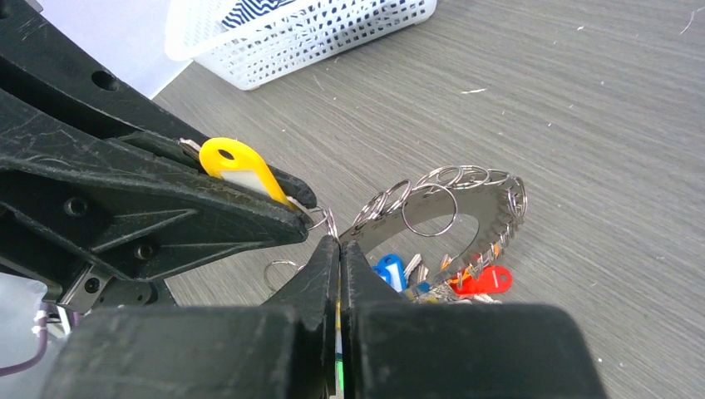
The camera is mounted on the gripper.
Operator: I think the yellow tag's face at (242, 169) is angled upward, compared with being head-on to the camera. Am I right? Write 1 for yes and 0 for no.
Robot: 0
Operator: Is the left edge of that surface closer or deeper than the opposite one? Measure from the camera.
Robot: deeper
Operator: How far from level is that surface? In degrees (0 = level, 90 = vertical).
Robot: 79 deg
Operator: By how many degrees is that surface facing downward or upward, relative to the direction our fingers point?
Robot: 3 deg down
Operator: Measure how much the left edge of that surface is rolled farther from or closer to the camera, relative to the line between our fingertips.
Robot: 11 deg farther
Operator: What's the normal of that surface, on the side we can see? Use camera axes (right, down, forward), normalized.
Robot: x=-0.18, y=0.78, z=-0.60
